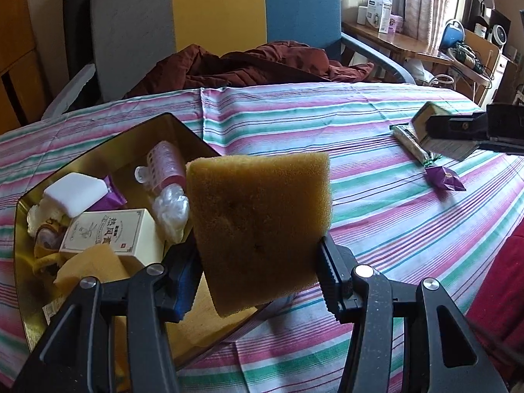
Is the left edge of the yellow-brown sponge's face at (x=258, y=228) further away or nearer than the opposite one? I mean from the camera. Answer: Nearer
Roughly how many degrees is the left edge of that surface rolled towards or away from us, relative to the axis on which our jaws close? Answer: Towards by 13°
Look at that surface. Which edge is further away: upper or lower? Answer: Lower
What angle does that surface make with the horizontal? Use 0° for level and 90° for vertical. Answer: 50°
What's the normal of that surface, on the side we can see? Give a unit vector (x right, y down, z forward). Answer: (0.25, 0.17, -0.95)
